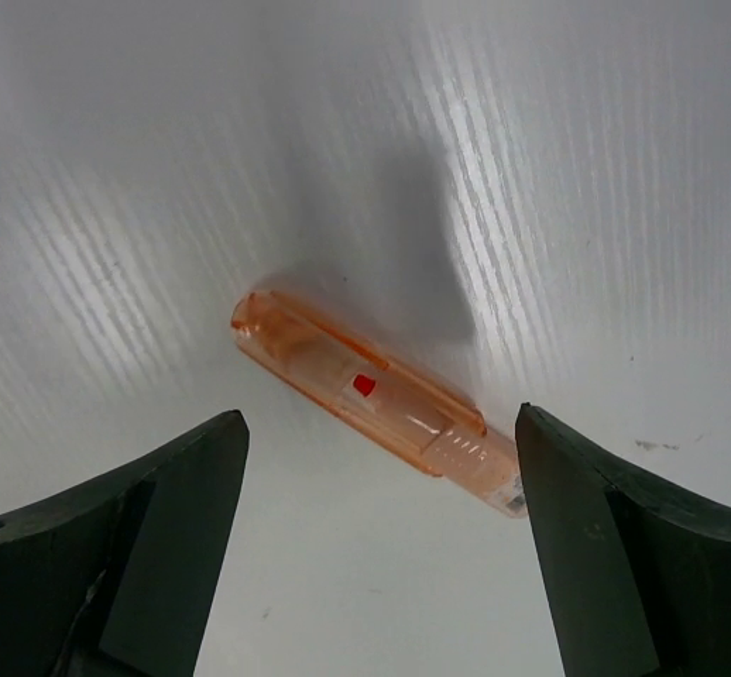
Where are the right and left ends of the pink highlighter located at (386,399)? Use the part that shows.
(536,498) and (240,301)
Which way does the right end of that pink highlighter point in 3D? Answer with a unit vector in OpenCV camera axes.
x=0.79, y=0.55, z=0.25
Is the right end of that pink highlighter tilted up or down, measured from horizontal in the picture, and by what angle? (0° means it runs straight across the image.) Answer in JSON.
{"direction": "down", "degrees": 34}
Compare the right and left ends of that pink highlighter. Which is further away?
Right
